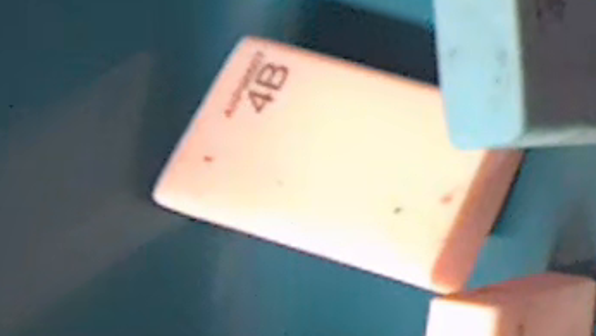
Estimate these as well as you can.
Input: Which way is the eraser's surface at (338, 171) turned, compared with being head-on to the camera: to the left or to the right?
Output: Left.
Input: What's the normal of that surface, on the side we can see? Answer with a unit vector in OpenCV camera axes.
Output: (-0.56, -0.26, -0.79)
